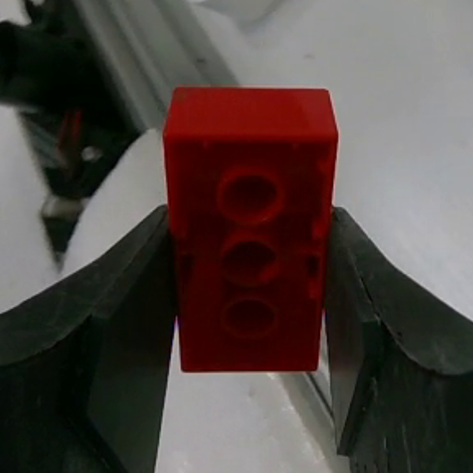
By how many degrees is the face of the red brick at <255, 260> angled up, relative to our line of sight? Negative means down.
-40
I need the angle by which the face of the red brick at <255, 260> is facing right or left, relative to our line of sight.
0°
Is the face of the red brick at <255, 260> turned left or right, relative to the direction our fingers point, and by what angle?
right by 2°
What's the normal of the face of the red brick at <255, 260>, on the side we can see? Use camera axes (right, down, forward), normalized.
x=-0.03, y=0.61, z=-0.79
